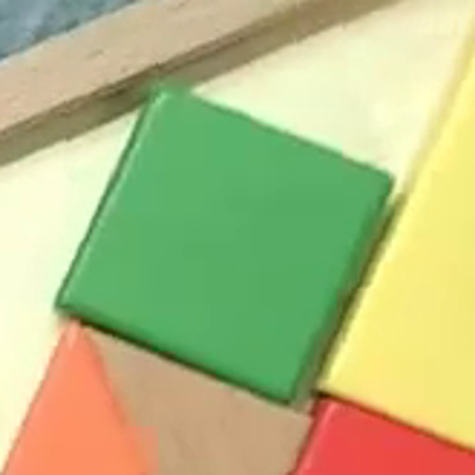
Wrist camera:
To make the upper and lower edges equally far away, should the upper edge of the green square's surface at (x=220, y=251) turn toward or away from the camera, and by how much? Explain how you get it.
Normal (right, down, forward): [0.17, -0.14, -0.97]
Result: Turn it 8° toward the camera.
